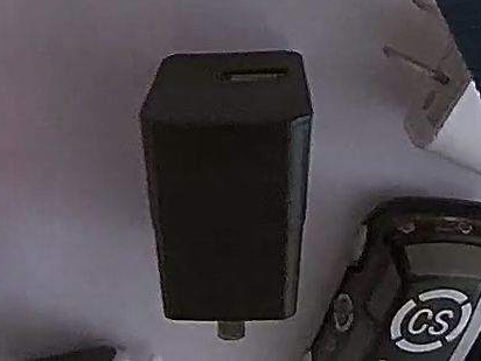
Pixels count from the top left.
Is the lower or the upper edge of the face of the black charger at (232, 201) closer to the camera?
Upper
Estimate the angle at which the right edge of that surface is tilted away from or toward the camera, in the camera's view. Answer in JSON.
{"direction": "toward", "degrees": 2}
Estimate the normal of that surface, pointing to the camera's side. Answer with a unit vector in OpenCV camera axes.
(-0.01, 0.48, -0.88)
